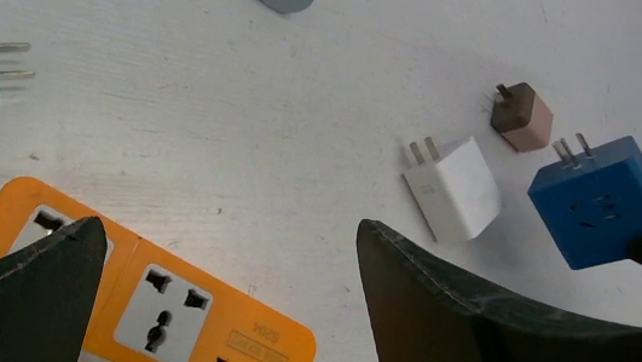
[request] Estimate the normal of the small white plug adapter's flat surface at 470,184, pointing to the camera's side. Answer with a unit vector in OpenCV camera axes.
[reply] (0.61, -0.20, -0.77)
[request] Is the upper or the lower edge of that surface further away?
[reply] The upper edge
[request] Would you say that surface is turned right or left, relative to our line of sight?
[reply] Right
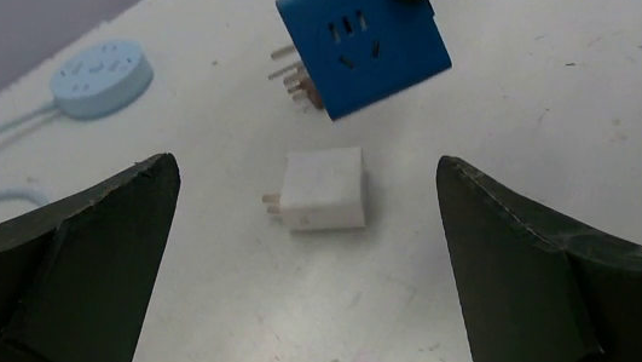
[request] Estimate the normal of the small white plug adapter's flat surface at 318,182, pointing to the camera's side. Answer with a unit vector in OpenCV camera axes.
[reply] (-0.20, -0.61, -0.77)
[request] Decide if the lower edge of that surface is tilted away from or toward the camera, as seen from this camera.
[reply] Toward the camera
